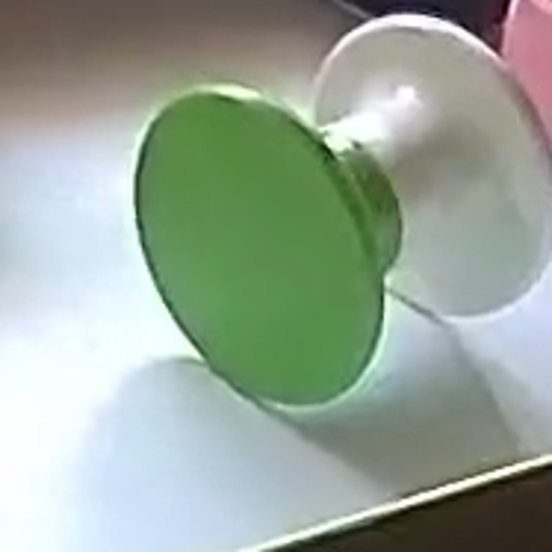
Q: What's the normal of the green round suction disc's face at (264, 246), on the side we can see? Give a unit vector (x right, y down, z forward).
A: [-0.60, 0.33, -0.73]
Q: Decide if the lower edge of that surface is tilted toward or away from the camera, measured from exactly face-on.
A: Away.
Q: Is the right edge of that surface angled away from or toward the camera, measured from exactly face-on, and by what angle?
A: 40° toward.
